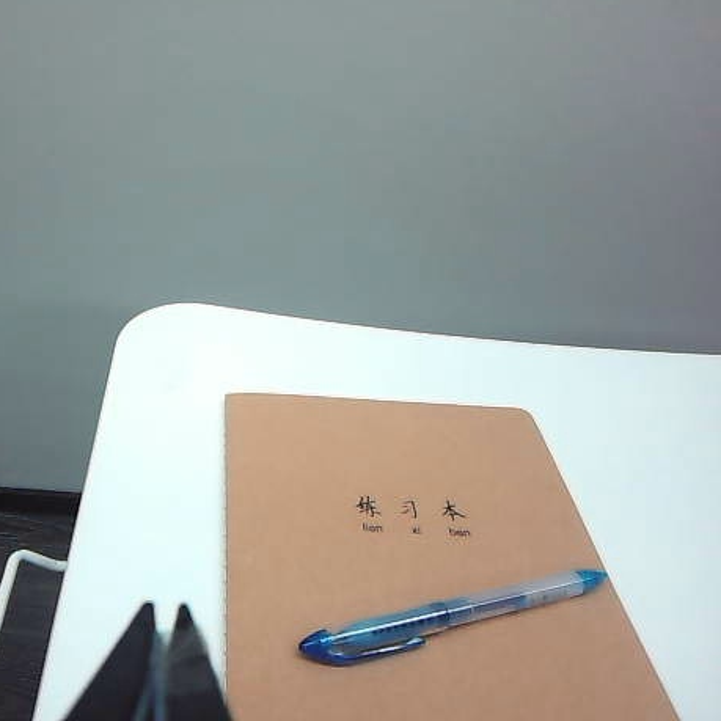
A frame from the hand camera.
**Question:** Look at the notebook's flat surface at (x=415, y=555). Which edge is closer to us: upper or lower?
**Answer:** Lower.

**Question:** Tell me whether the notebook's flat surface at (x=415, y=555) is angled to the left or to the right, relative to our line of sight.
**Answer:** Right.

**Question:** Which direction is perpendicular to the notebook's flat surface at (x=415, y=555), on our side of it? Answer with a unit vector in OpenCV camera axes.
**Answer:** x=0.19, y=-0.78, z=-0.60

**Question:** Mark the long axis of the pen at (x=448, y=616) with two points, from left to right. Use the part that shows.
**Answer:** (x=301, y=657) and (x=605, y=573)

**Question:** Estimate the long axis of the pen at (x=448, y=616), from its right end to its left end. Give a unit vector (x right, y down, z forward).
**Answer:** x=-0.88, y=0.13, z=-0.46

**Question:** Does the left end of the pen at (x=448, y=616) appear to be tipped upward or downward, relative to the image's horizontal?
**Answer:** Down.

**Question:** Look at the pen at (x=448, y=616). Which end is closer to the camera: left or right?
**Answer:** Left.

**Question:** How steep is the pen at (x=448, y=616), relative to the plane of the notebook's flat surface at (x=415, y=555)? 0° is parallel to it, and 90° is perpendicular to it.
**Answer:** 1 degree.

